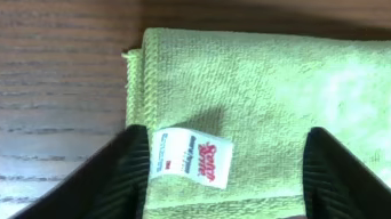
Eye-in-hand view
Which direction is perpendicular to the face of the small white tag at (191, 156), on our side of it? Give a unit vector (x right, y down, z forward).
x=0.25, y=0.30, z=-0.92
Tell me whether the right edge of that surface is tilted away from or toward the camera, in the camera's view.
away
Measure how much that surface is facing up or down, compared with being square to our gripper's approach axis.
up by 23 deg
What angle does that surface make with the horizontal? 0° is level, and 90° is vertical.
3 deg
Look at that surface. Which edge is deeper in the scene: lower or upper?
lower
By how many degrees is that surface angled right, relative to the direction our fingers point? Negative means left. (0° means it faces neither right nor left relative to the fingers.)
20
